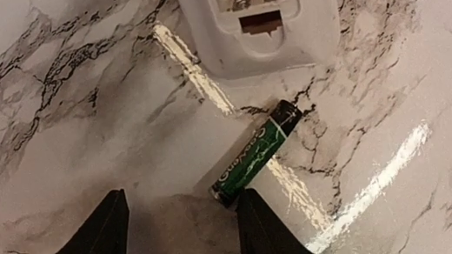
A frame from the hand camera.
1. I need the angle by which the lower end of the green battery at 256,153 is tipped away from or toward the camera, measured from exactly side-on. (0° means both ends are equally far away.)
0°
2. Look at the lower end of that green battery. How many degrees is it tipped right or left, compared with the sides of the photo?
38° left
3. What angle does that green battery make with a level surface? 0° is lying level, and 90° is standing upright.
1°
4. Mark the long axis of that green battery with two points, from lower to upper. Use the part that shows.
217,200 and 293,104
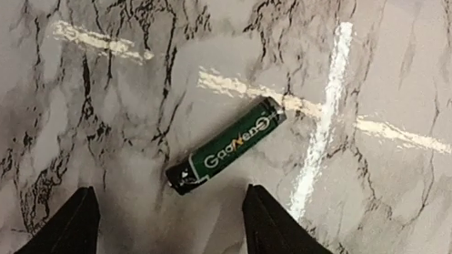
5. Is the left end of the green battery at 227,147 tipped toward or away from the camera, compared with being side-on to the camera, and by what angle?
4° toward the camera
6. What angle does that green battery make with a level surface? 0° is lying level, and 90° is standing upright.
3°
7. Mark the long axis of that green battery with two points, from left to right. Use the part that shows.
171,186 and 280,105
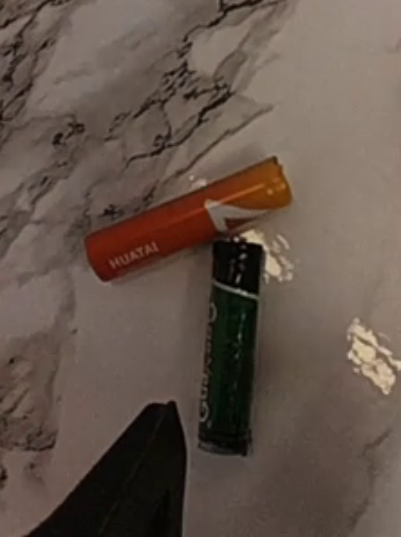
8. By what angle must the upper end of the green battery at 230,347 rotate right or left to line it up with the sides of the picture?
turn it 4° left
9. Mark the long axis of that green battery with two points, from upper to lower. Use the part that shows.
238,240 and 224,454
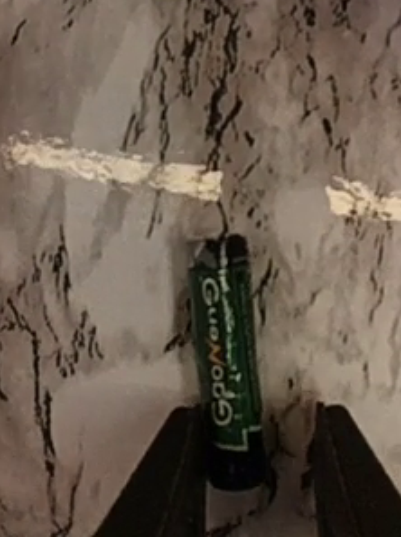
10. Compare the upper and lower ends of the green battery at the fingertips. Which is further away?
the lower end
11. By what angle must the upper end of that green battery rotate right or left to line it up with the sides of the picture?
turn it 6° right
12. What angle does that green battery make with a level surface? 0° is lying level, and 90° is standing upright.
2°
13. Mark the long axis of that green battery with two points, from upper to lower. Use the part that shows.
216,234 and 241,493
